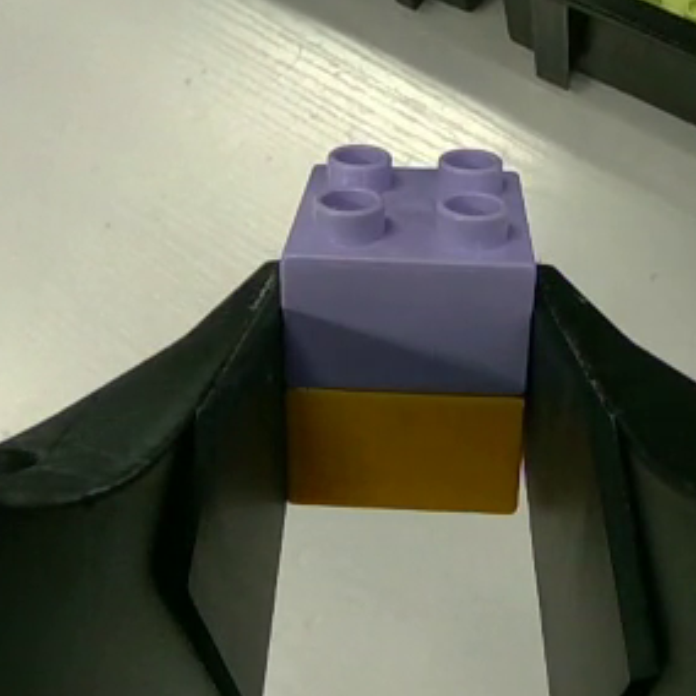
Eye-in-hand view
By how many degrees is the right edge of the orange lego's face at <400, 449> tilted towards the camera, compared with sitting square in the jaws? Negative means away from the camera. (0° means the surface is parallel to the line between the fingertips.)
-3
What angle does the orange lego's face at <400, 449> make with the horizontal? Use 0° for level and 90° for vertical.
42 degrees
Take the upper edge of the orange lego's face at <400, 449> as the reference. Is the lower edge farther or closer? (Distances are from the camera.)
farther
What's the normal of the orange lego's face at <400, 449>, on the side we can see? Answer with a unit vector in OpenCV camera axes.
[-0.02, 0.53, -0.85]
